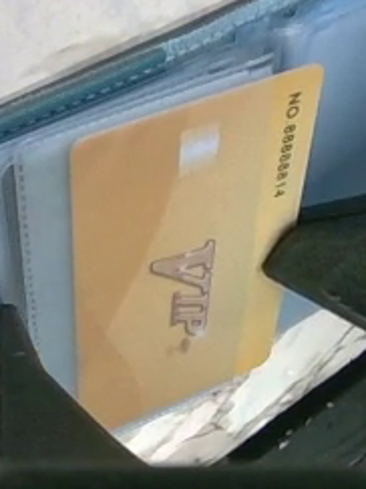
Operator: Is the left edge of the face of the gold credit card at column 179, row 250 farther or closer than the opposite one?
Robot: Closer.
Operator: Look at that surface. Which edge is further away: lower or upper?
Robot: Lower.
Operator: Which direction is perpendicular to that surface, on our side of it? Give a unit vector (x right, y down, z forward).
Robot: [0.56, 0.56, -0.61]
